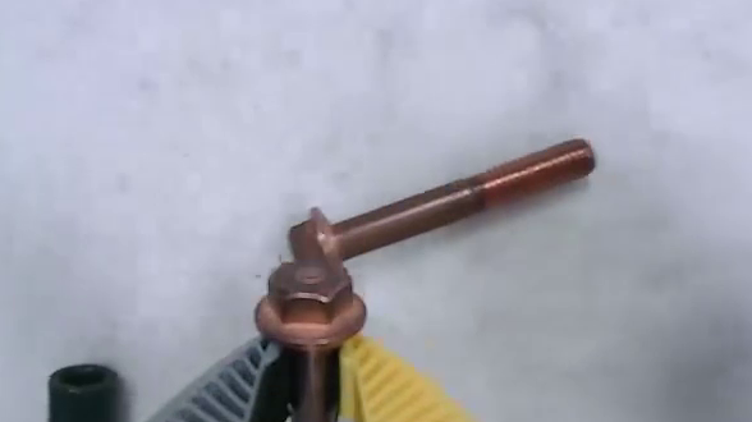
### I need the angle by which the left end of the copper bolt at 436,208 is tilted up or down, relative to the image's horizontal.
19° down

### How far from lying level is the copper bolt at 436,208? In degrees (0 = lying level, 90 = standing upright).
3°

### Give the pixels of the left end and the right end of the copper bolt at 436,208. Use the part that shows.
294,256 and 593,154

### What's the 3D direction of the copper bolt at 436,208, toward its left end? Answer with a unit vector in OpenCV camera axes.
[-0.94, 0.32, 0.06]

